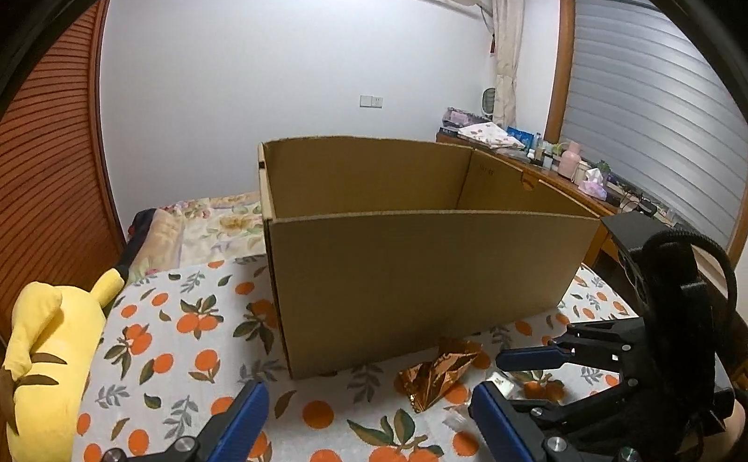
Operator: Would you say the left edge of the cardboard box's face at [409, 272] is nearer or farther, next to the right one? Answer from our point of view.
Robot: Nearer
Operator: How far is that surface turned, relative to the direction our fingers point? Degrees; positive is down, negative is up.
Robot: 30
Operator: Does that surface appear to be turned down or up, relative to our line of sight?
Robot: Down
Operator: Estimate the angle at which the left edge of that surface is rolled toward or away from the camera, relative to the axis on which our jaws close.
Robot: 20 deg toward
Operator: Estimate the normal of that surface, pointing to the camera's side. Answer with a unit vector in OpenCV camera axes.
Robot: [0.36, 0.48, -0.80]
